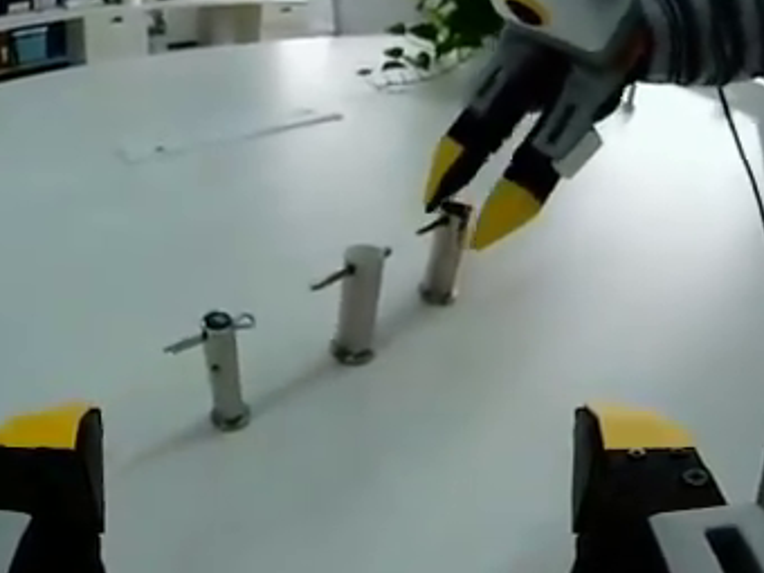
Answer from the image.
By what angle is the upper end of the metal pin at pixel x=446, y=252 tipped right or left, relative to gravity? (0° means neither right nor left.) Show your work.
Ends: upper x=456, y=201; lower x=434, y=304
Axis, lower to upper (right, down, forward): (0.14, -0.85, -0.50)
Up: (0.12, -0.79, -0.60)
Result: 0°
